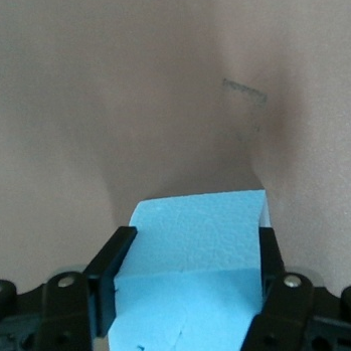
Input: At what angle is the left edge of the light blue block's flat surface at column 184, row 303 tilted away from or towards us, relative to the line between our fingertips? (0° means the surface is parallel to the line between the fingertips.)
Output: Away from us by 4°
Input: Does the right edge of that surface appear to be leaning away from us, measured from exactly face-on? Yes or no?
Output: No
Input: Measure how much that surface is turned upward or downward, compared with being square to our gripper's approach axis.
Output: Downward by 2°
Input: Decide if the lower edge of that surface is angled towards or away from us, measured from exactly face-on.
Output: Away from us
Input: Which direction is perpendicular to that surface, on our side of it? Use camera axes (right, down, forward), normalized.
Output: [-0.17, 0.28, -0.95]
